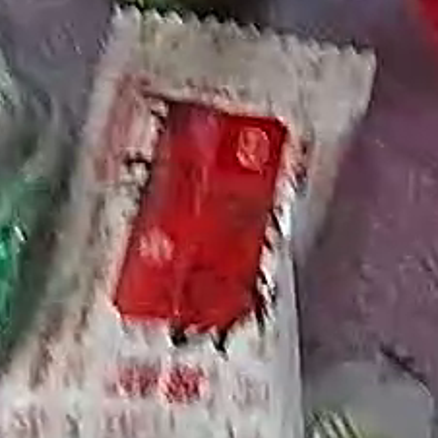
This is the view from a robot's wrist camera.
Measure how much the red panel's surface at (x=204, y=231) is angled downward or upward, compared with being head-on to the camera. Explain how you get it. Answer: Normal (right, down, forward): (0.02, -0.61, -0.79)
Result: Upward by 37 deg
